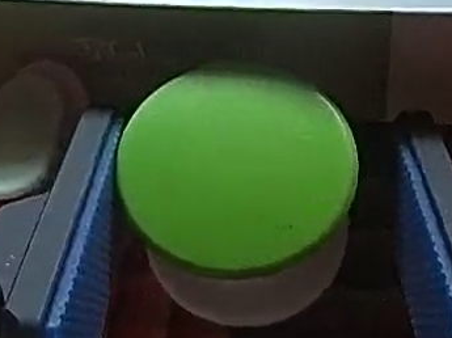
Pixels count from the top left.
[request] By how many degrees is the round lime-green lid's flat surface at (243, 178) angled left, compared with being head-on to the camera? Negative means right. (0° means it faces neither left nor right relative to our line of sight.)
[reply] 6
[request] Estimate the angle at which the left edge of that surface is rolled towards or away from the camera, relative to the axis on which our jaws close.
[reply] Away from the camera by 5 degrees
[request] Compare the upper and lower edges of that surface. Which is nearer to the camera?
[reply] The lower edge
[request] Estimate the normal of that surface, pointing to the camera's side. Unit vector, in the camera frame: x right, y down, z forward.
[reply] (-0.11, -0.39, -0.92)
